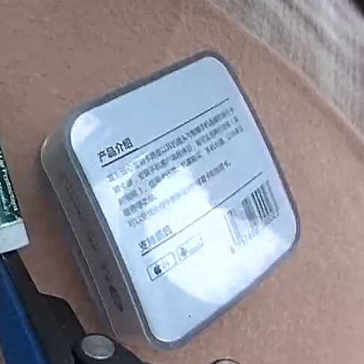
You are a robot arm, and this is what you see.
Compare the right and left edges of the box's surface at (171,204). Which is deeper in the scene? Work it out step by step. Normal (right, down, forward): x=0.56, y=-0.21, z=-0.80
Result: the right edge
